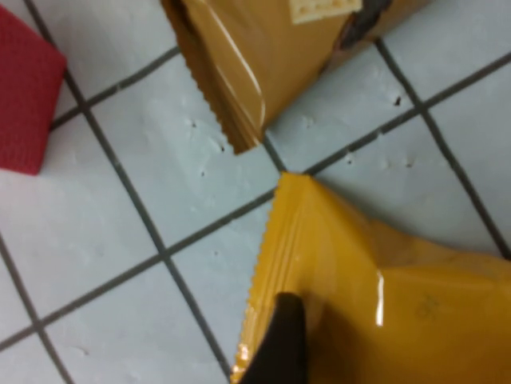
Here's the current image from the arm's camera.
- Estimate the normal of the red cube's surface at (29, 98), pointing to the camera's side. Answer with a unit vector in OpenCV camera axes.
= x=0.97, y=0.22, z=-0.10
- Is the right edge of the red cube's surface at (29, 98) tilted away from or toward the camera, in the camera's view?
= away from the camera
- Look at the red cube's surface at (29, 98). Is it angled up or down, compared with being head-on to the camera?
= down
